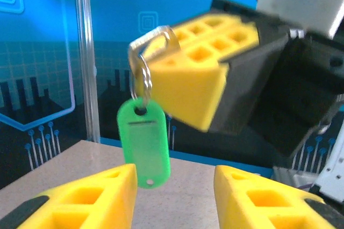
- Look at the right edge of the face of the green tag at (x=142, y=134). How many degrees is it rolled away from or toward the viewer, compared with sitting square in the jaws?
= 3 degrees away from the viewer
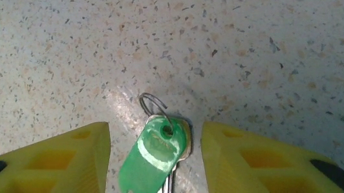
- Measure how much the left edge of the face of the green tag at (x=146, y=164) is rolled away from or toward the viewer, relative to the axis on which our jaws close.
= 31 degrees away from the viewer
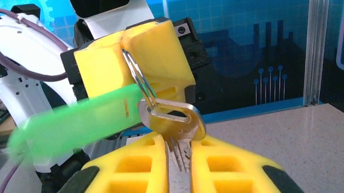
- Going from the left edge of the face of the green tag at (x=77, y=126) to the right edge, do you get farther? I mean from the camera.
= yes
